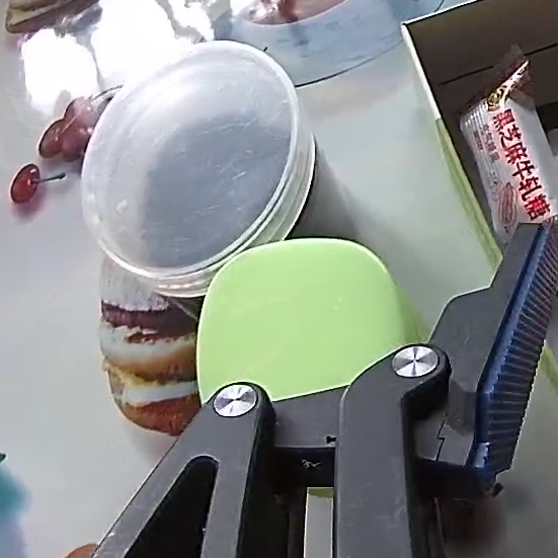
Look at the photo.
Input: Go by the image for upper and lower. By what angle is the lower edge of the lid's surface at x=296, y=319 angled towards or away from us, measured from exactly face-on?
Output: 22° towards.
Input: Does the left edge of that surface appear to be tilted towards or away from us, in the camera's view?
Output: Away.
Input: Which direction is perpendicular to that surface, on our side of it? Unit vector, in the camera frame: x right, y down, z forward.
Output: [-0.37, -0.41, -0.84]
